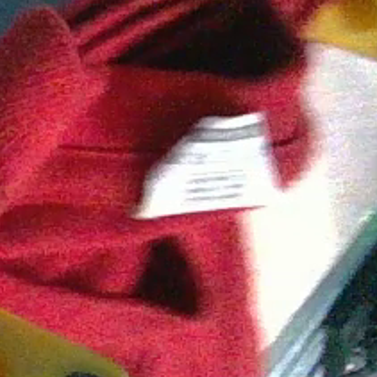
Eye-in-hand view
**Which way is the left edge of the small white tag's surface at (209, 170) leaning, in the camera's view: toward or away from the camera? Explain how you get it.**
Normal (right, down, forward): (0.58, 0.60, -0.55)
Result: Toward the camera

